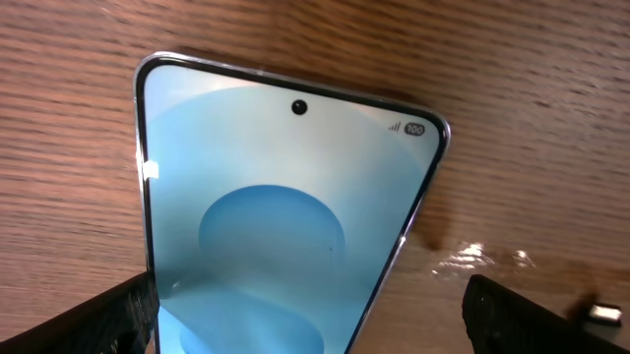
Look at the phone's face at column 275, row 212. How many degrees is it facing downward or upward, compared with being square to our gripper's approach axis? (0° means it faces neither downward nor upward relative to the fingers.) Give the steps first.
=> Normal (right, down, forward): (0.03, 0.46, -0.89)
Fingers: (0.00, -0.44, 0.90)
Result: 2 deg down.
